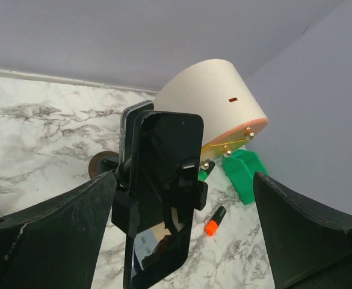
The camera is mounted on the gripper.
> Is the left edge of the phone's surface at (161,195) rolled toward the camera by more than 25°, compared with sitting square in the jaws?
yes
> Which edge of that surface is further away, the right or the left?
right
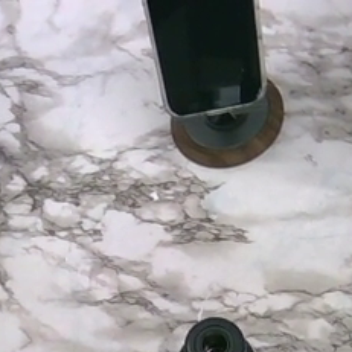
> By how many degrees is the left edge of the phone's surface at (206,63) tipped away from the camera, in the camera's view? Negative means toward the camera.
3
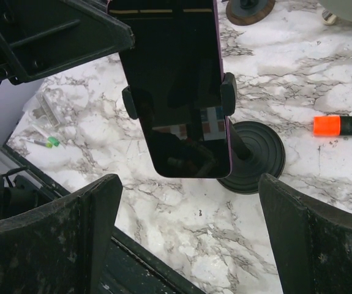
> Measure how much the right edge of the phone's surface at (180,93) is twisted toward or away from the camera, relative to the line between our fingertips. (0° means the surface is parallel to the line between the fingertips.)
9° toward
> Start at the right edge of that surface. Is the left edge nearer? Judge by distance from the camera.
no
